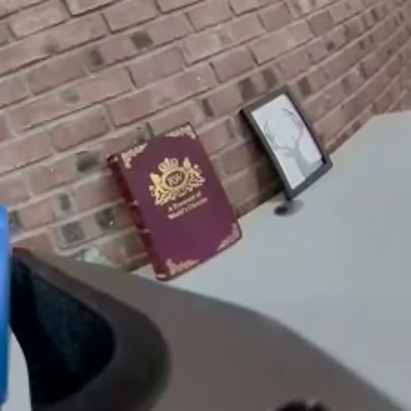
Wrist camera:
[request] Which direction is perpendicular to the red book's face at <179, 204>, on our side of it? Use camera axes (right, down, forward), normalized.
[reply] [0.50, -0.06, -0.87]
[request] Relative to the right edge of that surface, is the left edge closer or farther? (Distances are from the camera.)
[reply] closer
